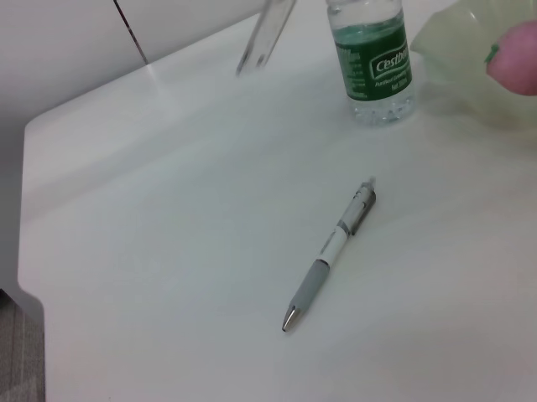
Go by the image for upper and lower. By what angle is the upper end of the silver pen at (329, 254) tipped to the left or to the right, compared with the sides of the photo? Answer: To the right by 32 deg
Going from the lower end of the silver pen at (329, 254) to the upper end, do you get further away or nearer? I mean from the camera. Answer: Further away
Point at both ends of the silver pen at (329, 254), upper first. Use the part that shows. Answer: (376, 179) and (283, 330)
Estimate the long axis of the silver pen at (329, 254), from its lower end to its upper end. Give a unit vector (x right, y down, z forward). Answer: (0.51, -0.65, 0.57)
